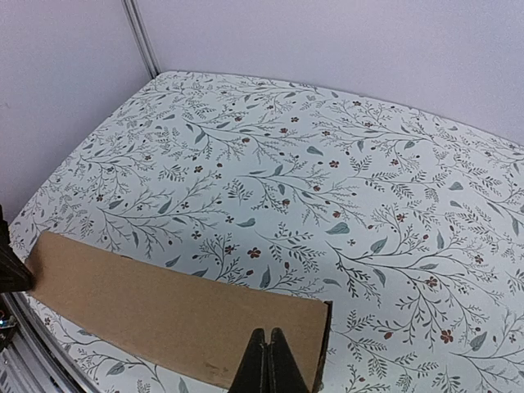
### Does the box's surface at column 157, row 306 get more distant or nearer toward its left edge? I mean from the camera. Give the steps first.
Normal (right, down, forward): (-0.13, -0.67, -0.73)
Result: More distant

